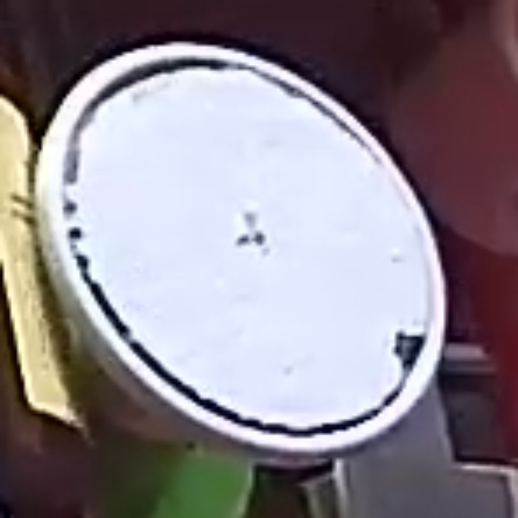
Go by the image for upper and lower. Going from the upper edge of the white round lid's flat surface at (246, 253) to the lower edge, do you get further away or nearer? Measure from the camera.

Nearer

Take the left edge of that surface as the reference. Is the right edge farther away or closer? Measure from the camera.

Farther away

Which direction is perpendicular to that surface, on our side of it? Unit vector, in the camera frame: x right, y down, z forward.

[0.51, -0.49, -0.70]

